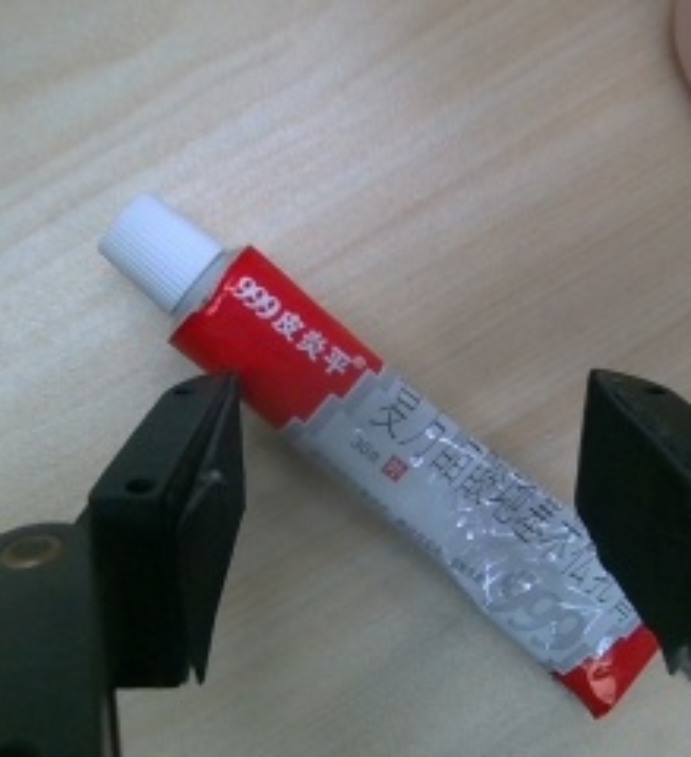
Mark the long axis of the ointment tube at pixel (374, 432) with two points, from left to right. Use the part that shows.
(120, 216) and (648, 665)
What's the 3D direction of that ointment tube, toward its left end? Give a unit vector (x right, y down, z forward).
(-0.74, -0.64, -0.21)
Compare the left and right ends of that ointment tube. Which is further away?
Right
